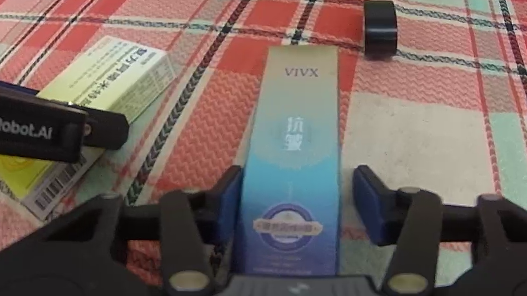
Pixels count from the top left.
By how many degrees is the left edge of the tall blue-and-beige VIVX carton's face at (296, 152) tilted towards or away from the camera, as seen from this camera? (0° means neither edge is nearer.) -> away by 2°
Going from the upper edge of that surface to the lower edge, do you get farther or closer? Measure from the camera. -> closer
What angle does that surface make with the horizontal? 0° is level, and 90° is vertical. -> 1°
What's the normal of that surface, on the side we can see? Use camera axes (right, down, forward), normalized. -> (-0.10, -0.58, -0.81)
